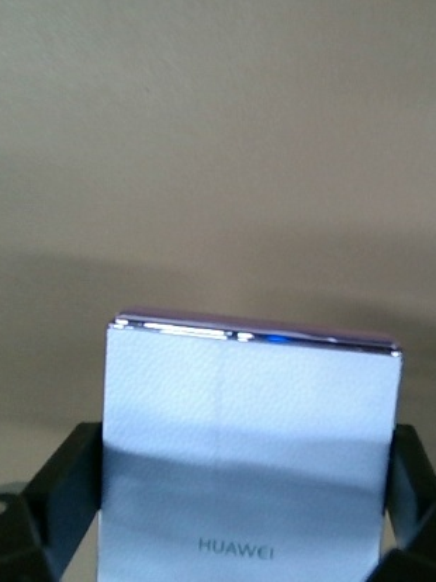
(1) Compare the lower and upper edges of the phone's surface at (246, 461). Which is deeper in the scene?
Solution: The lower edge.
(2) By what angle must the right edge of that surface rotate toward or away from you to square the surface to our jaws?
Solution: Turn it 3° away from me.
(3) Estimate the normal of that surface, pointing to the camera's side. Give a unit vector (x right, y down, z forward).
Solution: (-0.16, 0.19, -0.97)
